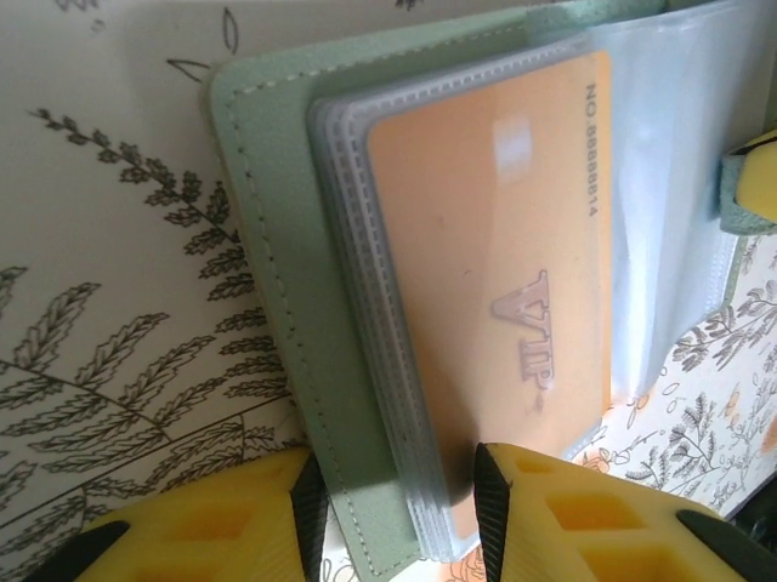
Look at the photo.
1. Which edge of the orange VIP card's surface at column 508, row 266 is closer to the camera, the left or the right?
Left.
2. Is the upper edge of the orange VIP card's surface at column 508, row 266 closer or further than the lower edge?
Closer.
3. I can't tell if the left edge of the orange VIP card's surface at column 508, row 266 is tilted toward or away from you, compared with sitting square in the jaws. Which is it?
Toward.
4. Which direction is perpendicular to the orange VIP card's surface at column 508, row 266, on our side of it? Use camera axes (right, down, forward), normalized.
[0.54, 0.27, -0.80]
